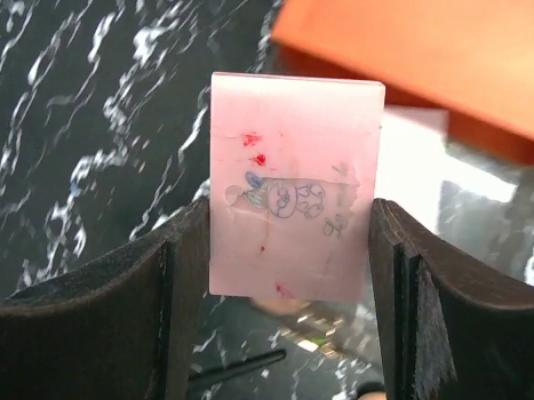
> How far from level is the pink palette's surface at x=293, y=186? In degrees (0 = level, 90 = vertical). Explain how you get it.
Normal (right, down, forward): x=-0.10, y=0.31, z=-0.95
Up: x=-0.22, y=-0.01, z=-0.98
Result: 20°
